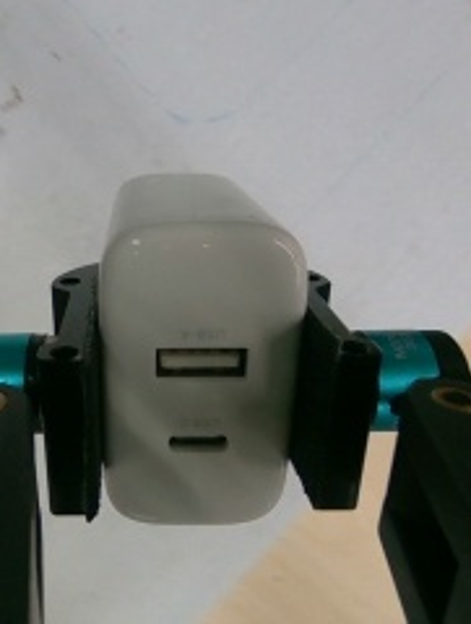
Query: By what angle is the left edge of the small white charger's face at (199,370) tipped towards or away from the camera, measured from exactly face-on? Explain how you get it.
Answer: Normal (right, down, forward): (0.19, 0.29, -0.94)
Result: 8 degrees towards
